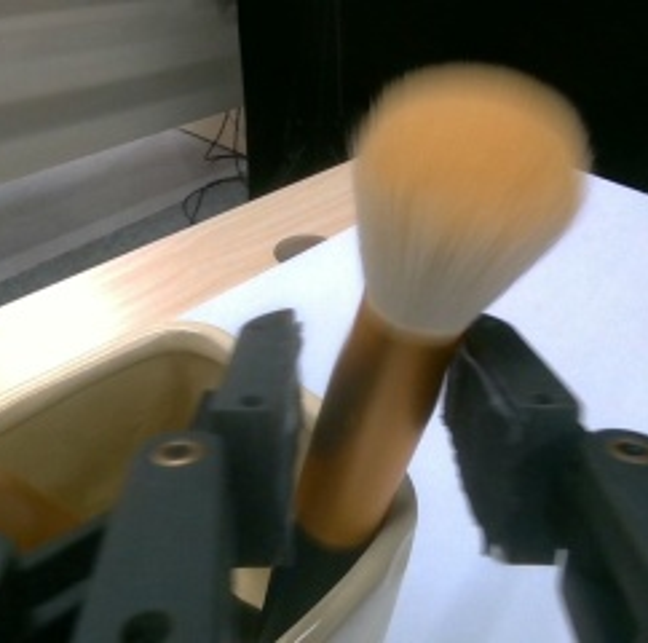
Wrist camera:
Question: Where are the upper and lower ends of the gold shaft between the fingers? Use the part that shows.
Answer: <414, 319> and <322, 544>

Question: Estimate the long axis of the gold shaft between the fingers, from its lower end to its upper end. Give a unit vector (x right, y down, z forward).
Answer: [0.34, -0.92, -0.22]

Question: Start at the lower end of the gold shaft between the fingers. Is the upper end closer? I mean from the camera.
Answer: yes

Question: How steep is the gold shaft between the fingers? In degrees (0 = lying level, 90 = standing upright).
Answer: 61°

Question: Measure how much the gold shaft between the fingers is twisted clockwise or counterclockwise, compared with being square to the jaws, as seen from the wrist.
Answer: 20° clockwise

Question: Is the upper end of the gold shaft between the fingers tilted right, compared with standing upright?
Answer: yes

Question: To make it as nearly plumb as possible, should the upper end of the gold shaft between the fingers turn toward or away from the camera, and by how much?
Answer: turn it 25° toward the camera

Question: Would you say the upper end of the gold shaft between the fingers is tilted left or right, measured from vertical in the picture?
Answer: right

